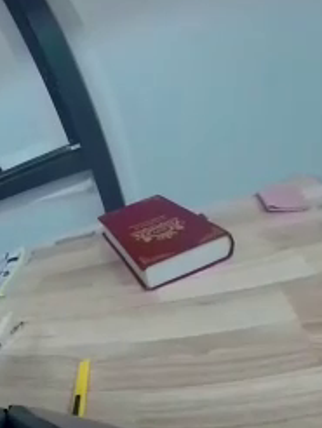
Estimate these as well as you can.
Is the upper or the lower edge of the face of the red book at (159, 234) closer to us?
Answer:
the lower edge
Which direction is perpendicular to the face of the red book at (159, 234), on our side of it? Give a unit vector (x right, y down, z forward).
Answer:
x=-0.17, y=-0.90, z=-0.40
